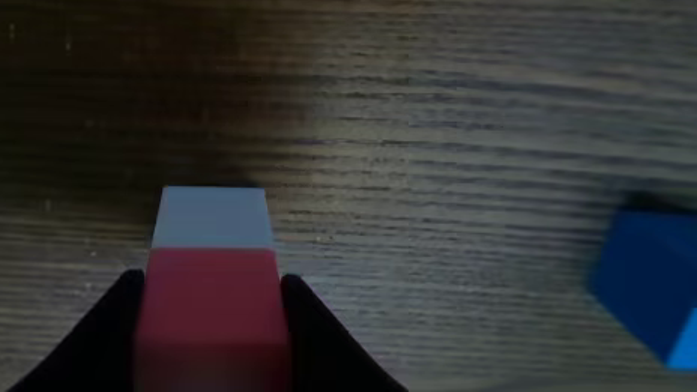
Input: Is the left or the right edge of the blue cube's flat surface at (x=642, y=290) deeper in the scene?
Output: Left.
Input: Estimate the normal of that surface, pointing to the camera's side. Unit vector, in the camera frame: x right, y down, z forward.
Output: (-0.95, -0.09, -0.30)
